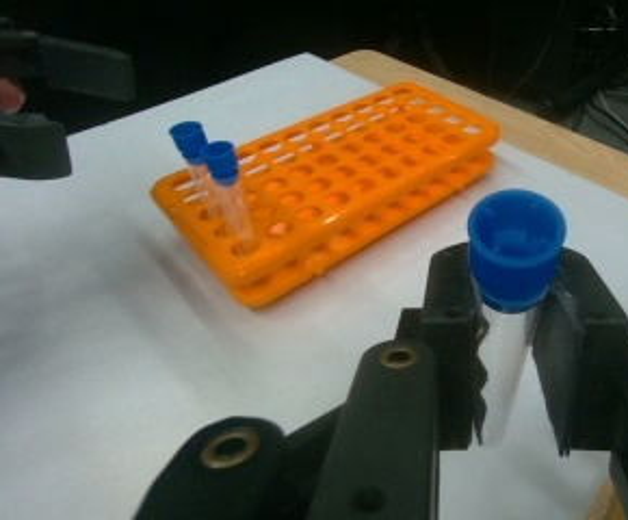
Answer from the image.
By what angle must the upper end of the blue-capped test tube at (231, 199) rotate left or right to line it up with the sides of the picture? turn it right by 17 degrees
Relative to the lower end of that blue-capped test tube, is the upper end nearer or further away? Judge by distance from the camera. nearer
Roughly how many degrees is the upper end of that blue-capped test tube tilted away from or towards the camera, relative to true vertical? towards by 3 degrees
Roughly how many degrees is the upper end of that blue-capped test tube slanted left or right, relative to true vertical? right by 4 degrees
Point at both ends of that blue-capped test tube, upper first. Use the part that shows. (214, 142) and (248, 254)
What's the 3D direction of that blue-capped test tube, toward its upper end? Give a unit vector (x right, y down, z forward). (-0.10, -0.69, -0.72)
